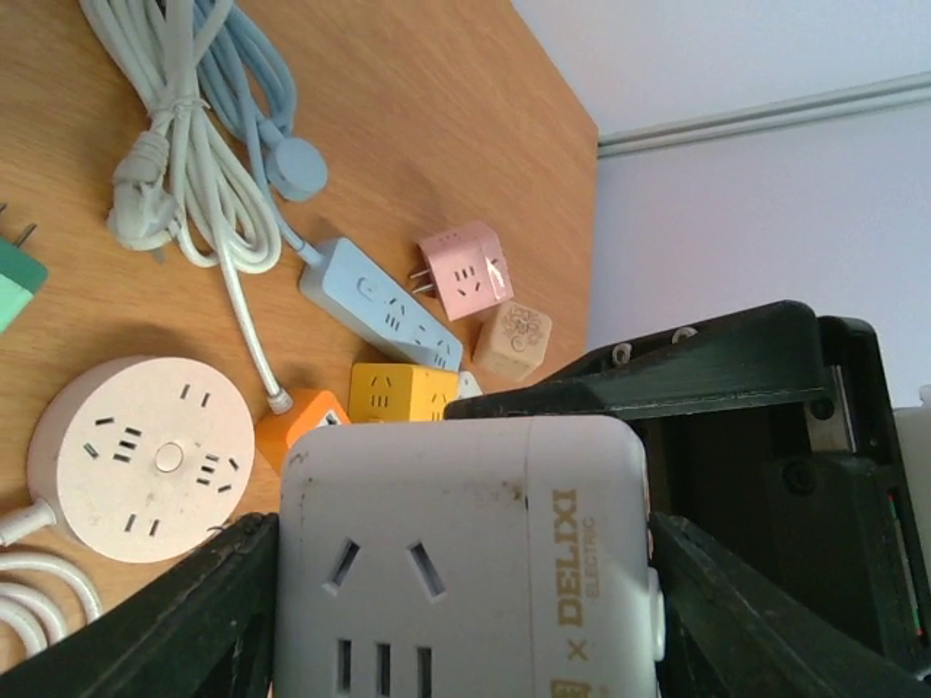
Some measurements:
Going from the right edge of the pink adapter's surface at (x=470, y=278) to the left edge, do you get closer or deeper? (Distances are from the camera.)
closer
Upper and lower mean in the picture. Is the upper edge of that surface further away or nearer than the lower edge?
nearer
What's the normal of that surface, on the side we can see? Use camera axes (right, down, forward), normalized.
(0.24, 0.42, -0.88)
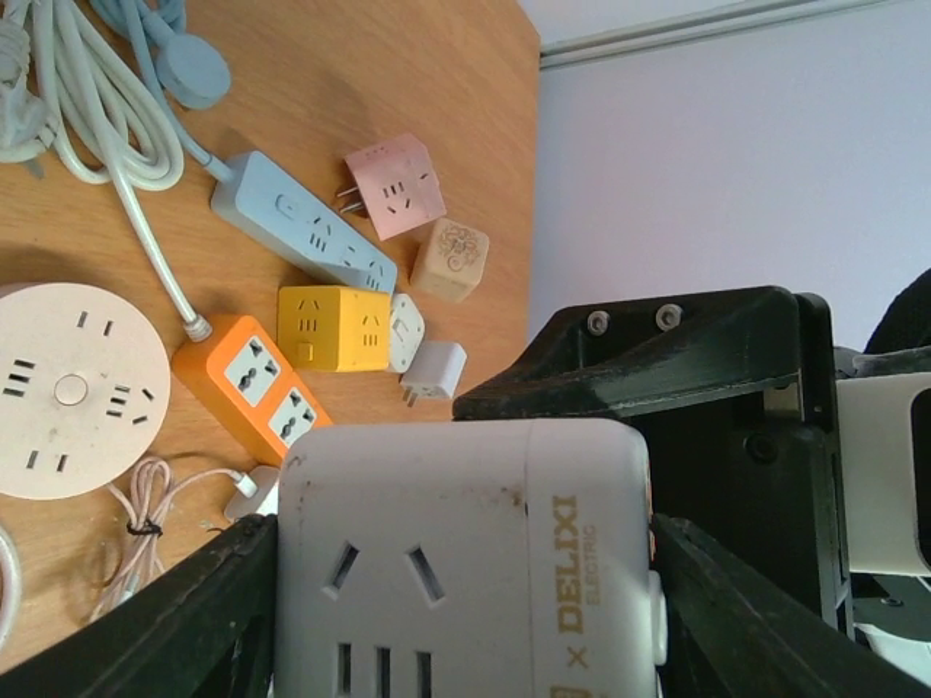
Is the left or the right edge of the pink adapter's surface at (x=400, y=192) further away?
right
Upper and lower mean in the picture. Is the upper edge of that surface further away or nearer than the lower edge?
nearer
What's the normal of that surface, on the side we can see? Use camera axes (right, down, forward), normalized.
(0.32, 0.54, -0.78)
